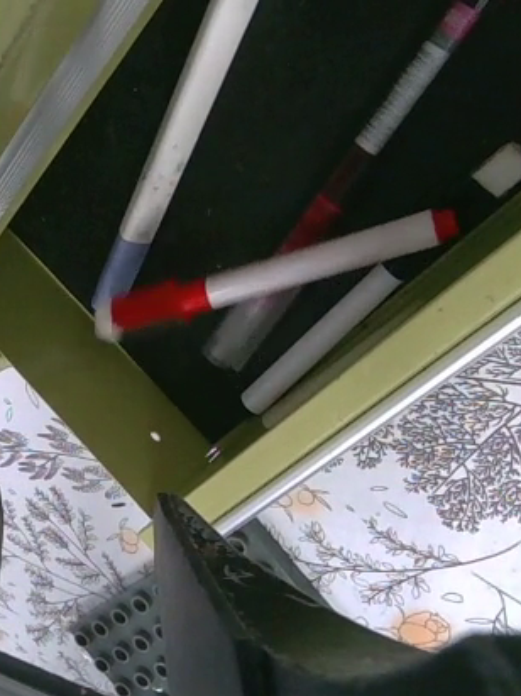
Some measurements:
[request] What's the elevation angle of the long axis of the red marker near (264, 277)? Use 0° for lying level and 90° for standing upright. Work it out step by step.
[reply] Ends: right (457, 225); left (93, 323)
Axis, left to right (right, down, forward): (0.96, -0.22, -0.16)
Up: (-0.34, 0.28, -0.90)
Result: 14°
